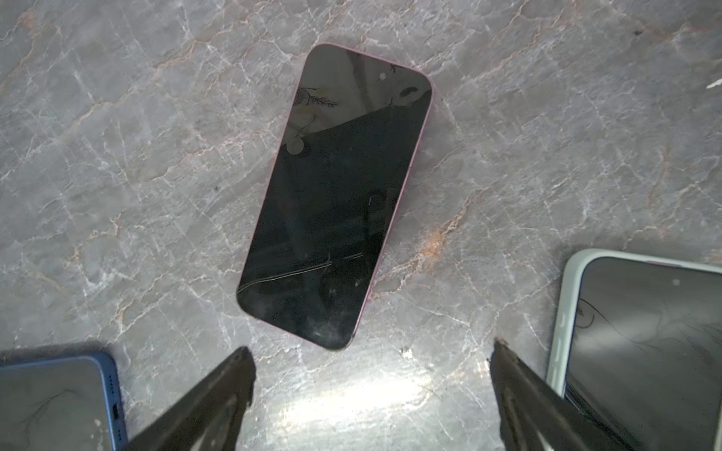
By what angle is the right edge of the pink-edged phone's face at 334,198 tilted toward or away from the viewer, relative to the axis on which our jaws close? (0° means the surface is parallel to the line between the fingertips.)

toward the viewer by 7°

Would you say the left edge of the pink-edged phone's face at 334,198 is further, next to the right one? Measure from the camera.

yep

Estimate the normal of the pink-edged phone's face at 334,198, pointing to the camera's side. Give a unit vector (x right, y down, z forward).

[-0.14, 0.06, -0.99]

